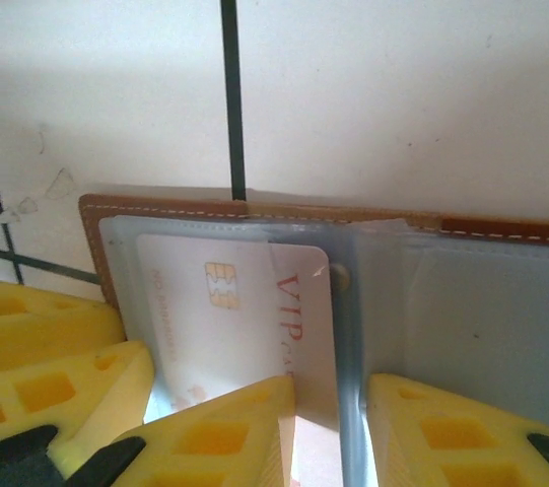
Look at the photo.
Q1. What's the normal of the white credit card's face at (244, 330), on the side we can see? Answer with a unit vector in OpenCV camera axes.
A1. [-0.49, 0.31, -0.81]

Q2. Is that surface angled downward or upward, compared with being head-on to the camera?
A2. Down.

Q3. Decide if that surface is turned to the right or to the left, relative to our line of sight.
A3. Left.

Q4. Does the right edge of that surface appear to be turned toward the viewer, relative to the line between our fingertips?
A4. Yes.

